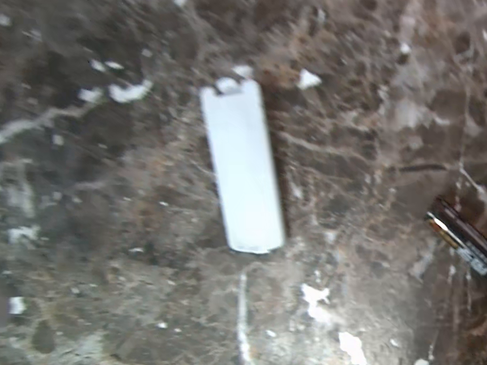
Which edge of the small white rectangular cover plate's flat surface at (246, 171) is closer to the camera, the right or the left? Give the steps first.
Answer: Normal (right, down, forward): (-0.54, 0.09, -0.84)
Result: the right edge
